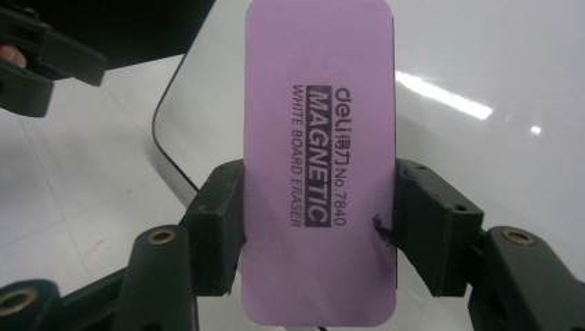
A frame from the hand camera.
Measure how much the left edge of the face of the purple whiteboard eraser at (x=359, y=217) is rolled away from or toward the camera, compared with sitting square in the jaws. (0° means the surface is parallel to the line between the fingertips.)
2° away

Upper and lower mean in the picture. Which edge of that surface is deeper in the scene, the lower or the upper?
Lower

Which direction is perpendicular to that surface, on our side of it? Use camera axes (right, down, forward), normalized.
[-0.03, 0.08, -1.00]

